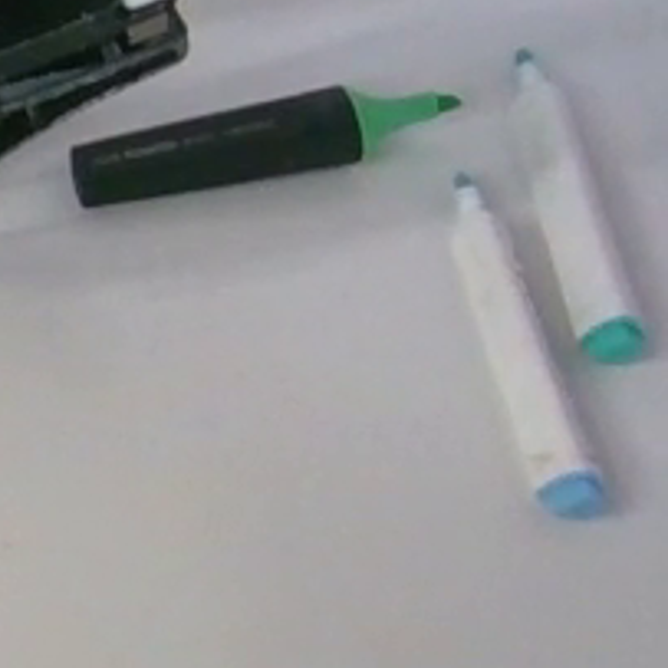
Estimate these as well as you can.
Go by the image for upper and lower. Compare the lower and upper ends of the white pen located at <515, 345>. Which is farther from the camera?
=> upper
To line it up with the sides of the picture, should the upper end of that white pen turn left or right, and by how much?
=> turn it right by 20°
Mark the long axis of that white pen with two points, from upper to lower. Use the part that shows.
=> <456, 176> and <577, 518>
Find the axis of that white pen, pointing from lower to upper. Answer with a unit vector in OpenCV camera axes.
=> [-0.19, -0.78, 0.60]
